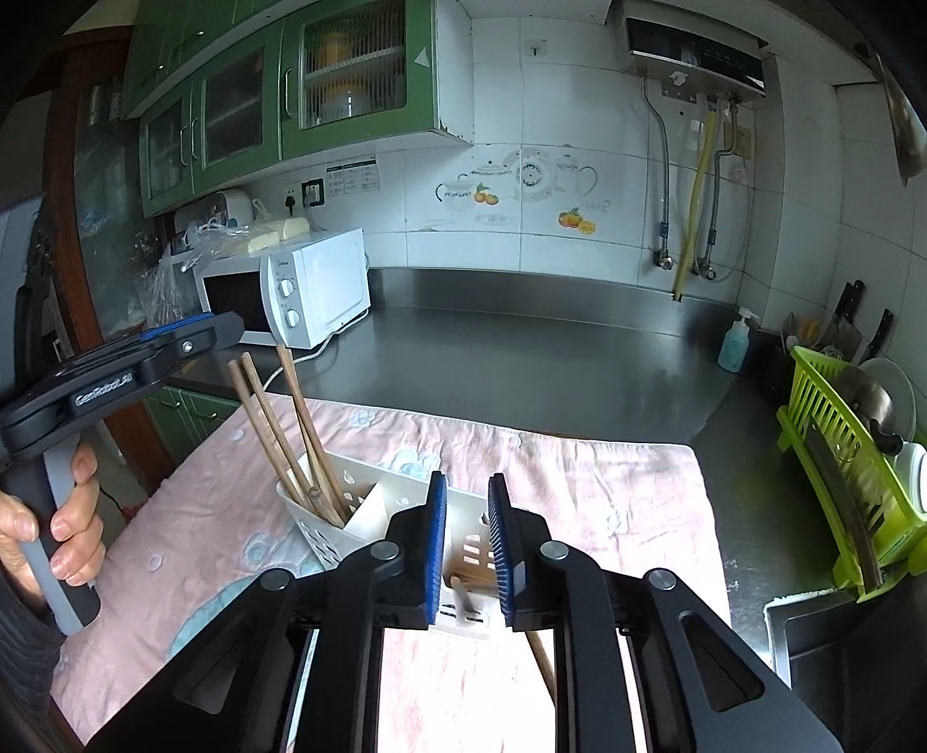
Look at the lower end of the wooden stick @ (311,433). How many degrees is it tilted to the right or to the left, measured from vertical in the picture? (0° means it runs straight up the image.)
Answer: 21° right
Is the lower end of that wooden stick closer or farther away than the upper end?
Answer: Farther away
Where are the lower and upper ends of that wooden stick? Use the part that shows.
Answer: (348,519) and (280,344)
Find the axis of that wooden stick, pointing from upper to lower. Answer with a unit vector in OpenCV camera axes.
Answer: (0.28, 0.95, 0.16)
